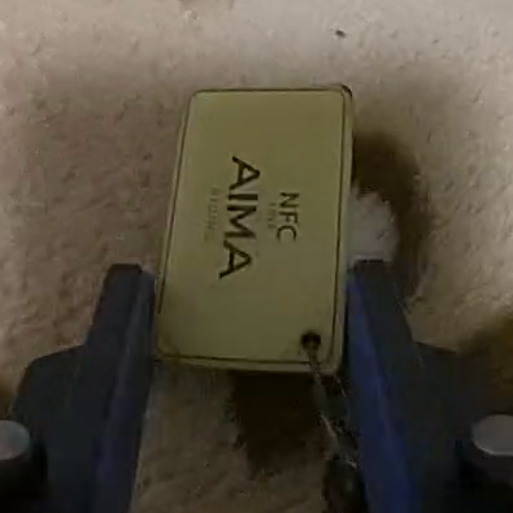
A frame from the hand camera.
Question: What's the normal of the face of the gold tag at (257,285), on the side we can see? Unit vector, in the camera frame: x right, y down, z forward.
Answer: x=-0.21, y=-0.36, z=-0.91

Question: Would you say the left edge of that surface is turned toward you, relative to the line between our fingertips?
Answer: No

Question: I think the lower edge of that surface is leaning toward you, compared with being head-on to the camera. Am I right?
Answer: Yes

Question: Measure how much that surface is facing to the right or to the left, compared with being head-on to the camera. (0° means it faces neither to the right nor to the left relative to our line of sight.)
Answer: 13 degrees to the left

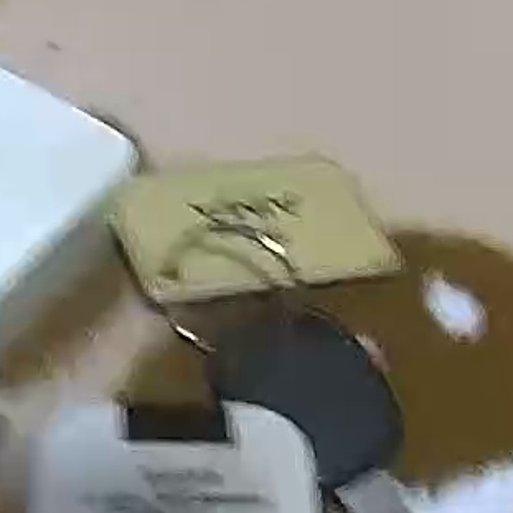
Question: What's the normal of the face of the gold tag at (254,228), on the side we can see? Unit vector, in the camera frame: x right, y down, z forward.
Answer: x=0.25, y=-0.67, z=-0.70

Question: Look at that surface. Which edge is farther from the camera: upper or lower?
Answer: The upper edge

